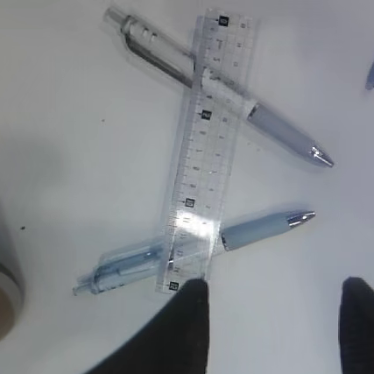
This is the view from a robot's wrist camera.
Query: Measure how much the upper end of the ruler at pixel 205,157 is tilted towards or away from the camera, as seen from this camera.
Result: towards by 7 deg
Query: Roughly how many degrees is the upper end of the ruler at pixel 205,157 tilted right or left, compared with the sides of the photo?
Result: right by 10 deg
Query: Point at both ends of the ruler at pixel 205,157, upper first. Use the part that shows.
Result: 231,12 and 179,295
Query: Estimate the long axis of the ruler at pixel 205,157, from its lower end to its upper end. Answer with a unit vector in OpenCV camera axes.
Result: [0.17, -0.97, -0.18]
